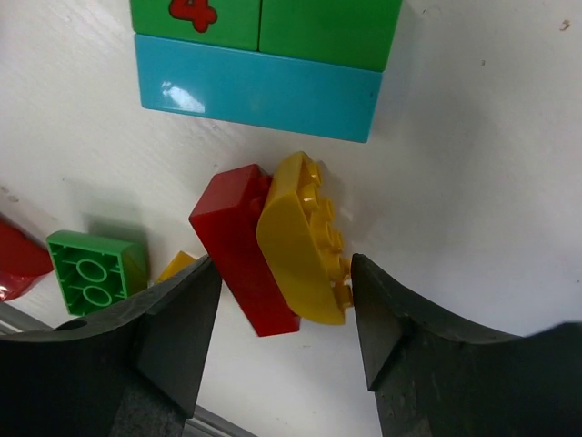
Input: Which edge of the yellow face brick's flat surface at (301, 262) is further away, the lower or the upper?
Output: lower
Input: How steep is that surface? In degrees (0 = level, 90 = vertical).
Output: 1 degree
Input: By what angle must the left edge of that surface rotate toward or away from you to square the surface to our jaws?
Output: turn it toward me by 6 degrees
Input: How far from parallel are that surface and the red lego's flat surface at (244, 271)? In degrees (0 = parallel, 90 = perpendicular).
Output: 0 degrees
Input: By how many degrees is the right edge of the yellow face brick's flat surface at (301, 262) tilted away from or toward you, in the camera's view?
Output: toward by 8 degrees
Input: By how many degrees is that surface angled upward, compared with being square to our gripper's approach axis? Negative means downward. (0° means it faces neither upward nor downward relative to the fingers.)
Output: 16
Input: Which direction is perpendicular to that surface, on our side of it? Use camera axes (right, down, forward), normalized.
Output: x=-0.13, y=0.55, z=-0.82
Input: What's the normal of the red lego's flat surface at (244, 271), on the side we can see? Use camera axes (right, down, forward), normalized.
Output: x=-0.13, y=0.56, z=-0.82
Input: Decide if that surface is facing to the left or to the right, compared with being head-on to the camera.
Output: left
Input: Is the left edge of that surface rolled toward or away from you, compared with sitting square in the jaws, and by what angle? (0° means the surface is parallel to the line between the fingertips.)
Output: away by 6 degrees
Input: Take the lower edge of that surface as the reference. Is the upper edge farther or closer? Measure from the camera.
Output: closer
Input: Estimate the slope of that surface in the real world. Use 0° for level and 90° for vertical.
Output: 1 degree
